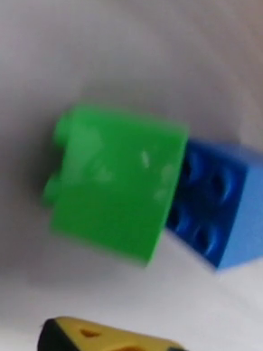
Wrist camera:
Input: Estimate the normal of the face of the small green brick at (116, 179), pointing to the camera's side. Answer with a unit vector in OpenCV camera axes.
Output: (-0.19, 0.14, -0.97)
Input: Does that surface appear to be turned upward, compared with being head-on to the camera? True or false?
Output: false
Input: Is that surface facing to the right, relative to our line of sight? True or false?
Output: false
